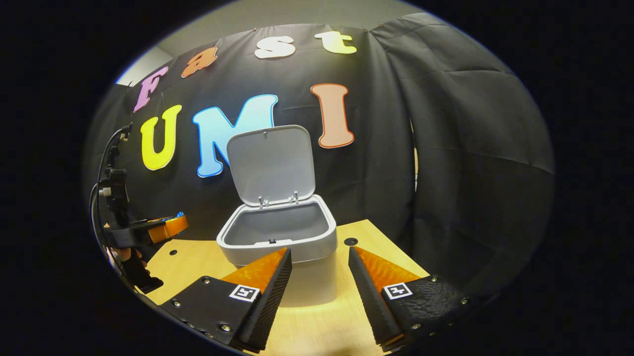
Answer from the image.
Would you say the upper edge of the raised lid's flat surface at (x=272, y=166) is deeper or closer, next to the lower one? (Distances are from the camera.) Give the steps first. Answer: Normal (right, down, forward): [0.21, 0.28, -0.94]
Result: closer
